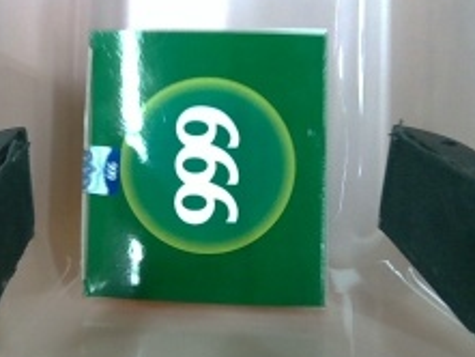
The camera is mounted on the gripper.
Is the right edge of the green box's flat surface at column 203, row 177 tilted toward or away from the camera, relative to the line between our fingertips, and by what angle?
Toward by 6°.
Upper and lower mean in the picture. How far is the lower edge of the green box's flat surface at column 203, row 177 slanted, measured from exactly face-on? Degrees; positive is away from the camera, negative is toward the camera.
2
